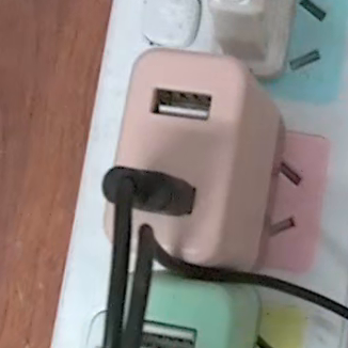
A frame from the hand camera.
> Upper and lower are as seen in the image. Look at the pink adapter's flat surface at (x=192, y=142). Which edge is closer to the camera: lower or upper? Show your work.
Normal (right, down, forward): x=-0.25, y=-0.18, z=-0.95
Result: Lower.
